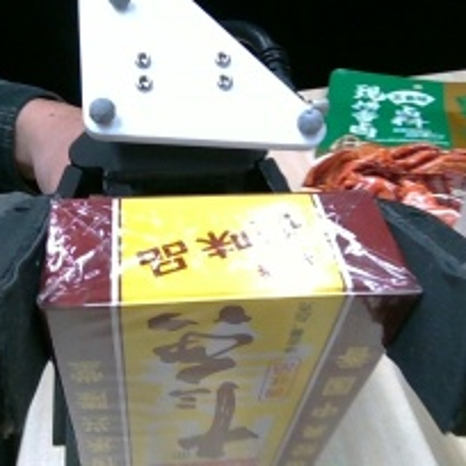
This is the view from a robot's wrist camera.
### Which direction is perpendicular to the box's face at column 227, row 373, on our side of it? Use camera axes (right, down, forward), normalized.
x=0.17, y=0.70, z=-0.69

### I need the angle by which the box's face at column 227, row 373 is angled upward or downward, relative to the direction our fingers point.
22 degrees downward

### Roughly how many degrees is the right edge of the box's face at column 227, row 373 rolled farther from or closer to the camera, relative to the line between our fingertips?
4 degrees farther from the camera

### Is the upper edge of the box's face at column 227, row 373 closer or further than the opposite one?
Closer

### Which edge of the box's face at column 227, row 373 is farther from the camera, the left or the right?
The right edge

